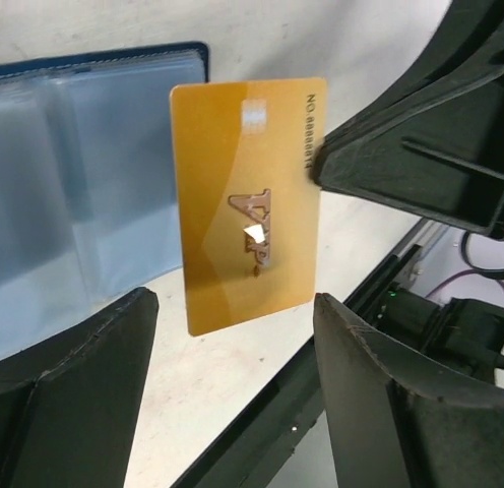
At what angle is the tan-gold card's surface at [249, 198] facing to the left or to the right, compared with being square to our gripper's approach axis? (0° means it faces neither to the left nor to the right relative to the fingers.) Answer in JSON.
{"direction": "right", "degrees": 26}
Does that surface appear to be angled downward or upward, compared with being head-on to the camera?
down
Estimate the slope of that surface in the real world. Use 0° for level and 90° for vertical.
27 degrees
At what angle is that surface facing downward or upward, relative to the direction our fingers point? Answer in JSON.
{"direction": "up", "degrees": 27}
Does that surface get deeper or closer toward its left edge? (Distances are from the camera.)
closer
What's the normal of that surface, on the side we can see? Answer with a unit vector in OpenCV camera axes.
[0.39, 0.36, -0.85]
